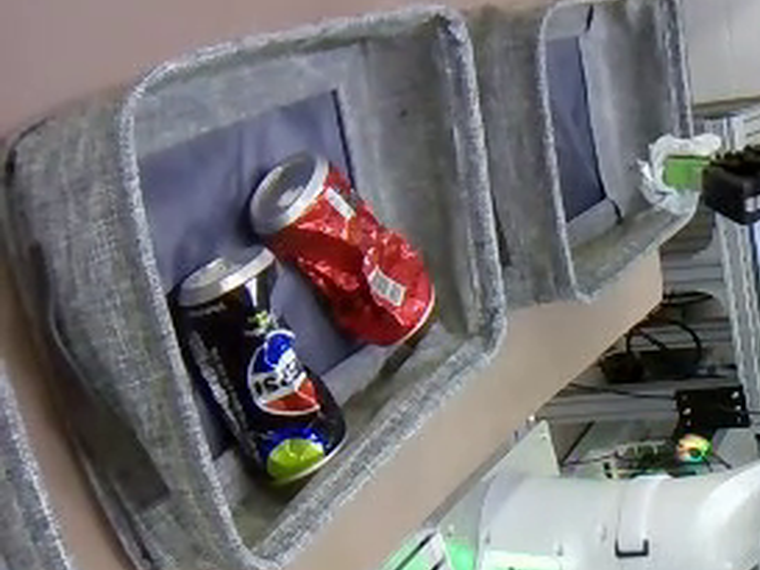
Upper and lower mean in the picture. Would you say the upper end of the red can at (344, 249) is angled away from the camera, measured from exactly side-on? No.
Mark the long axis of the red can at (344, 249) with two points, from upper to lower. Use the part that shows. (270, 171) and (420, 328)
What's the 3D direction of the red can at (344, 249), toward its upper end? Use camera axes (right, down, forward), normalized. [-0.54, -0.54, -0.65]
